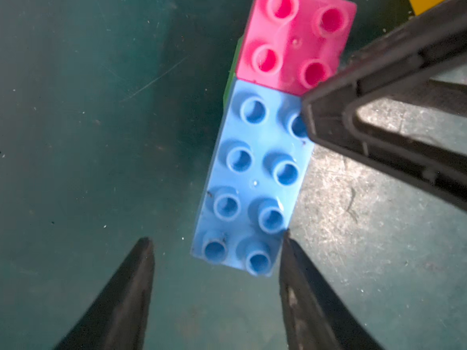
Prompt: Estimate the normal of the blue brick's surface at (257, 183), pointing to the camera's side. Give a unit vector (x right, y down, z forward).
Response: [0.00, 0.36, -0.93]

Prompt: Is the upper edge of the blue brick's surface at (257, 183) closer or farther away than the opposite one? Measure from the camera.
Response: Closer

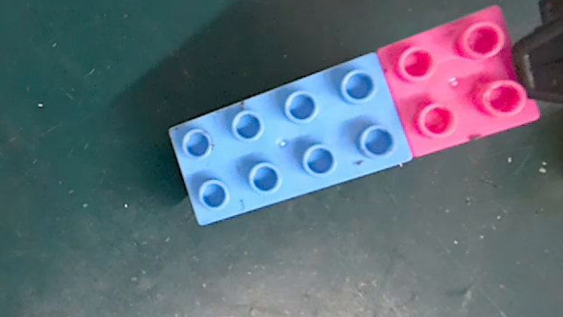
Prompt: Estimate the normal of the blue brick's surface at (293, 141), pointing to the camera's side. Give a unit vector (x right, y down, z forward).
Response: [0.12, 0.02, -0.99]

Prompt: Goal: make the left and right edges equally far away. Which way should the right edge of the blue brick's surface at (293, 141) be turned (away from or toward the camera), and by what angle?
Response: Turn it toward the camera by 8 deg

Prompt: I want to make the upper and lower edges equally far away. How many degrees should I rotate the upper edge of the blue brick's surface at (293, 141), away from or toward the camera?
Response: 0 deg

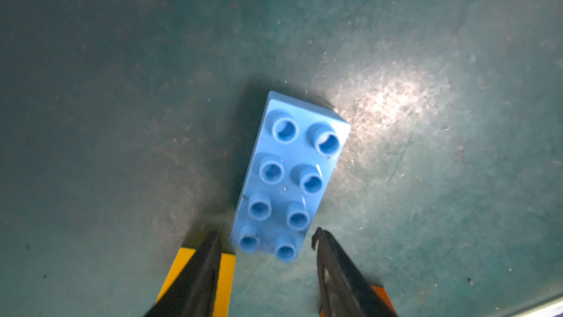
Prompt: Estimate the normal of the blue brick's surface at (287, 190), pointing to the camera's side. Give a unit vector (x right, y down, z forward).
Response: [-0.01, 0.43, -0.90]

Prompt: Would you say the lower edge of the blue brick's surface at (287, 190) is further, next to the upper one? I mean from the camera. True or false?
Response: True

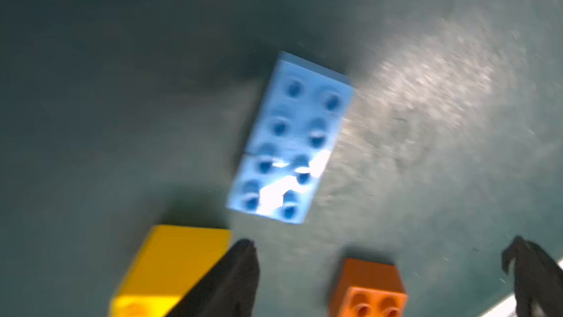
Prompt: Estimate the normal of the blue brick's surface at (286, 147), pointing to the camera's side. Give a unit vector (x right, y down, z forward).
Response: [0.00, 0.44, -0.90]

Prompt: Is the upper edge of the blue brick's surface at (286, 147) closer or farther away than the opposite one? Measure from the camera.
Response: Closer

